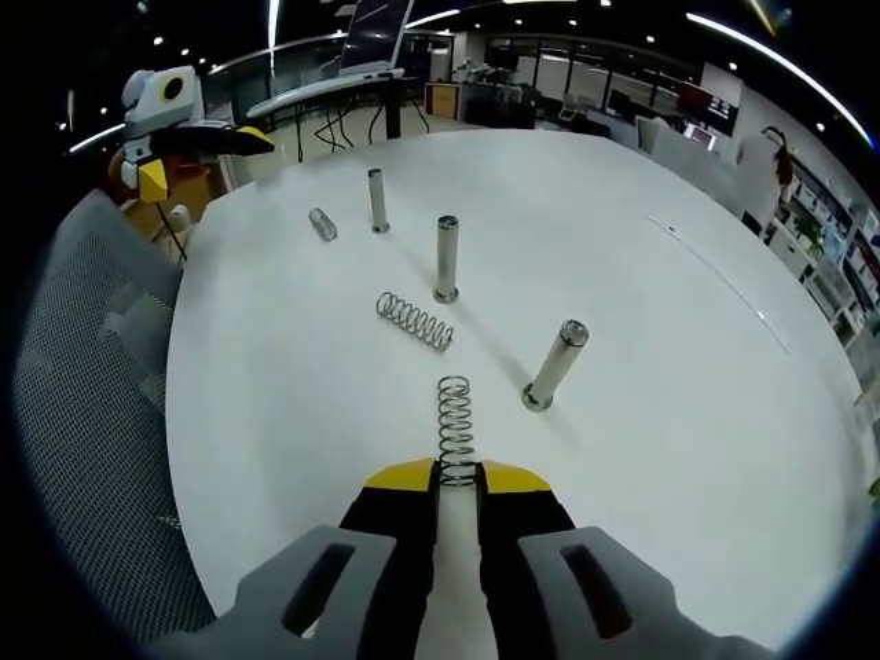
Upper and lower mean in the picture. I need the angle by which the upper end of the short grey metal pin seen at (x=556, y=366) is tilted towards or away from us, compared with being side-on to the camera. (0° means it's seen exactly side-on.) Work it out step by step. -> Ends: upper (x=580, y=322); lower (x=530, y=409)
Axis, lower to upper (right, down, forward): (0.00, -0.63, -0.78)
Result: 54 deg towards us
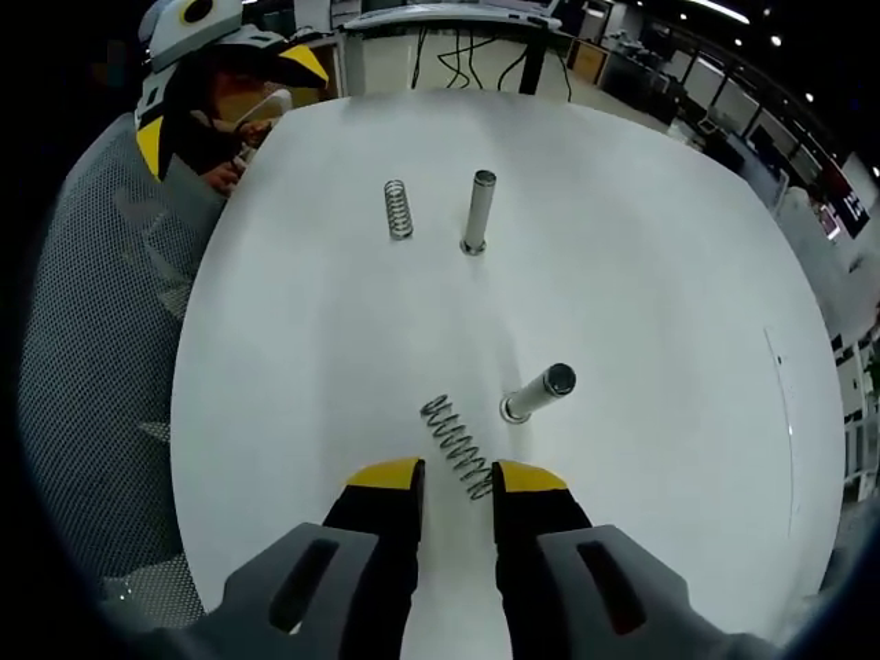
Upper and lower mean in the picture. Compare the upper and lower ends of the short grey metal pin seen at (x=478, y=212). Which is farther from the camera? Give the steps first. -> Ends: lower (x=470, y=255); upper (x=486, y=170)
Axis, upper to lower (right, down, forward): (-0.02, 0.40, 0.92)
Result: the lower end
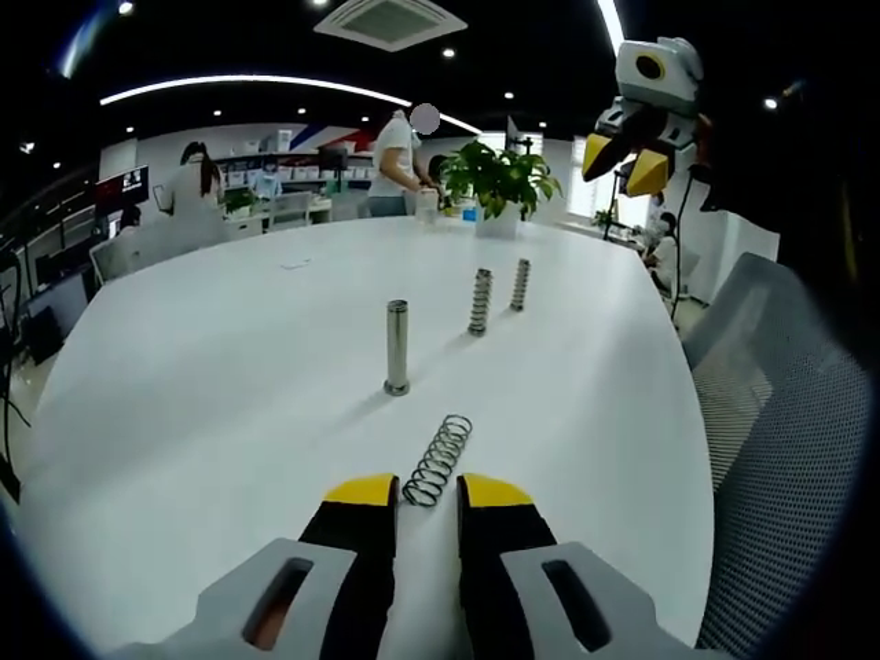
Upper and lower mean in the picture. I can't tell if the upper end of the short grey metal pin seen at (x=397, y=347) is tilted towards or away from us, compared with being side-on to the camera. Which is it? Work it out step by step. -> Ends: upper (x=398, y=300); lower (x=397, y=395)
Axis, lower to upper (right, down, forward): (0.09, -0.89, -0.46)
Result: towards us
